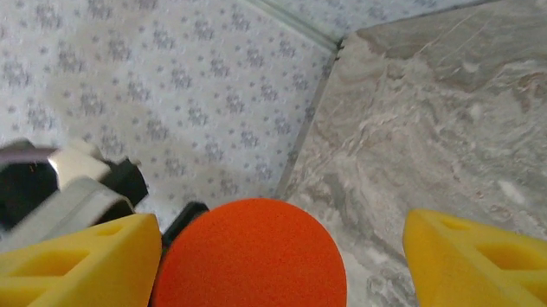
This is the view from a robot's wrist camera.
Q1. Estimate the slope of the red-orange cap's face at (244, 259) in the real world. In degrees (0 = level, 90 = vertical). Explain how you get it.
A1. Normal (right, down, forward): [-0.06, -0.58, -0.81]
Up: [-0.83, -0.34, -0.44]
Result: 53°.

